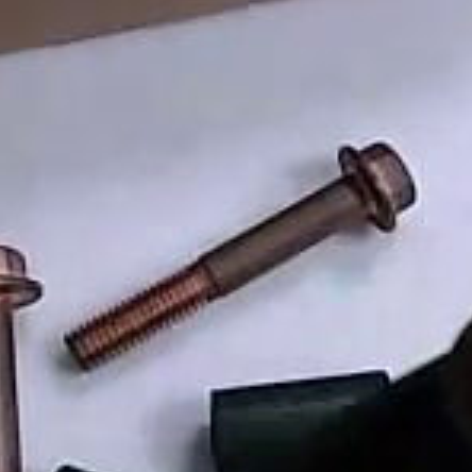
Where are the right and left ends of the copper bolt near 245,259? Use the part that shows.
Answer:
407,168 and 71,355
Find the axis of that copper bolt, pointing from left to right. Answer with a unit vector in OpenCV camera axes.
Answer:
[0.86, -0.48, 0.19]
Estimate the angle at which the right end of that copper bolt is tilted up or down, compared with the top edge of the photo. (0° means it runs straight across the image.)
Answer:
29° up
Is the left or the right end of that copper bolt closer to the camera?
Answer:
left
